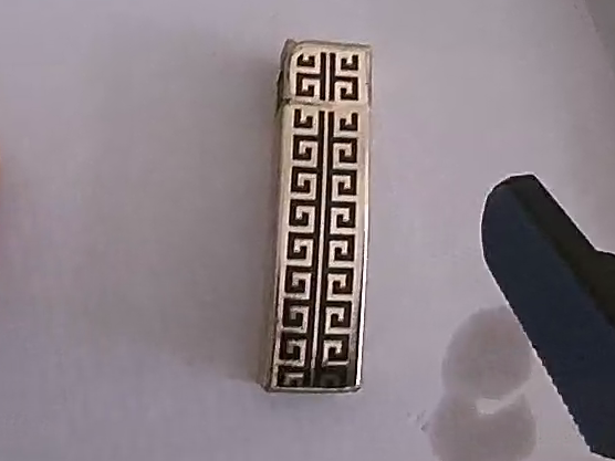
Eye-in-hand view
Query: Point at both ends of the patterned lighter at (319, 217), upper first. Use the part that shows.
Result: (324, 40) and (308, 393)
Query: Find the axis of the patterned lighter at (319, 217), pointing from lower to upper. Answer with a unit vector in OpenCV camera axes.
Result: x=0.04, y=-0.99, z=0.12
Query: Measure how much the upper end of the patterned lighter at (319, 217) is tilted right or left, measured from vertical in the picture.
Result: 3° right
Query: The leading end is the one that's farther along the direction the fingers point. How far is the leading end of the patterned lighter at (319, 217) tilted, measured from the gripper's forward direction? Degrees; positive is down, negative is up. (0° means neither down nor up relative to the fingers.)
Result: -48
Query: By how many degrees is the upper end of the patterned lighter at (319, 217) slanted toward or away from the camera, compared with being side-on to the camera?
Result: 8° away
